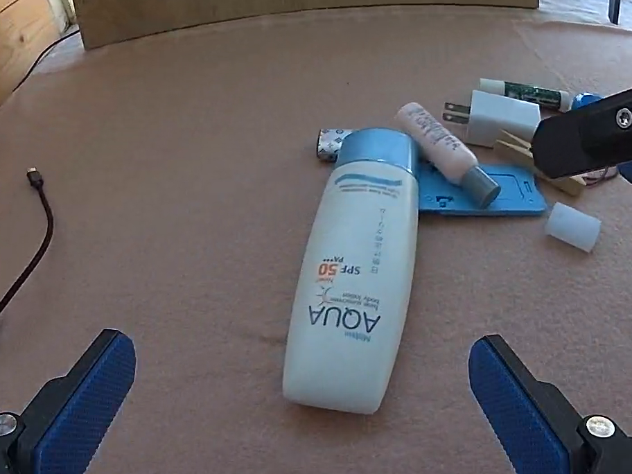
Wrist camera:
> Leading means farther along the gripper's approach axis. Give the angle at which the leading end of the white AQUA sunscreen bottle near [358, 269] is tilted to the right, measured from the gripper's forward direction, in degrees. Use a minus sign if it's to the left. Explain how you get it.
Ends: upper [383, 128]; lower [327, 409]
Axis, lower to upper (right, down, forward): x=0.22, y=-0.81, z=0.54
Fingers: x=-0.04, y=-0.32, z=0.95
Result: 17
